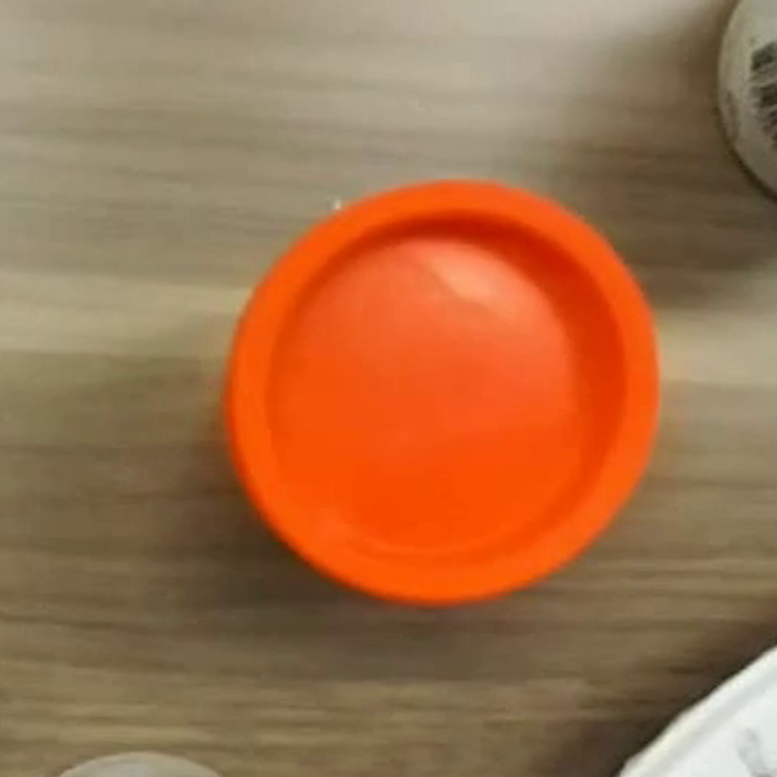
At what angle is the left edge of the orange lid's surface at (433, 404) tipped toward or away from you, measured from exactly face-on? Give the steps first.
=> Normal (right, down, forward): x=0.25, y=-0.04, z=-0.97
Result: Toward by 16 deg.
